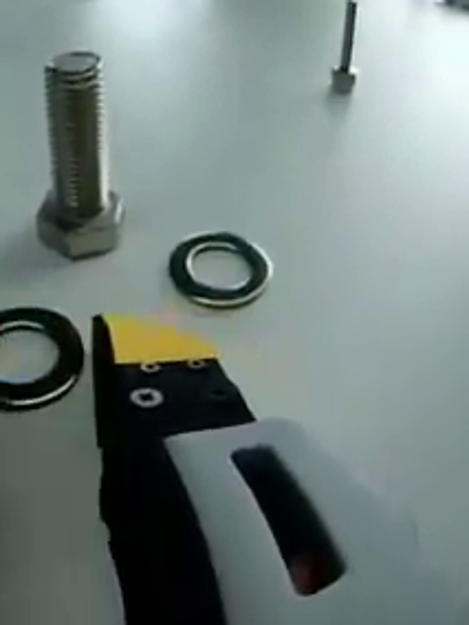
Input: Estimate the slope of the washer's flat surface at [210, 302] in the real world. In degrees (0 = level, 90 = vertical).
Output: 1 deg
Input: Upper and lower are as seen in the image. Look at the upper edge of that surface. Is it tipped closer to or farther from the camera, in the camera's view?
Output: farther from the camera
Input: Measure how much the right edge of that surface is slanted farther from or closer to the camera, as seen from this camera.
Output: 12 deg farther from the camera
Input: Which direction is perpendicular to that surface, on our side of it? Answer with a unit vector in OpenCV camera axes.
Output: x=0.19, y=-0.64, z=-0.75
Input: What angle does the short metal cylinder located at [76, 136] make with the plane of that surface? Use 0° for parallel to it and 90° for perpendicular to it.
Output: 87 deg
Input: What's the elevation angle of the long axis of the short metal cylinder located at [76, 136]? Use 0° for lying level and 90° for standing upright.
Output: 88 deg
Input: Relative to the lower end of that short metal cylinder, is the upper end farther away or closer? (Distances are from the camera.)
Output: closer
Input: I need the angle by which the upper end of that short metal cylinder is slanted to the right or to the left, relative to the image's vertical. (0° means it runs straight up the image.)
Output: 5 deg to the left
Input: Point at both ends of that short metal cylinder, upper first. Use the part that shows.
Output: [68, 52] and [83, 219]
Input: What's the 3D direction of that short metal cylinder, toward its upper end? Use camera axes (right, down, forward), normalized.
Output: x=0.14, y=-0.65, z=-0.75
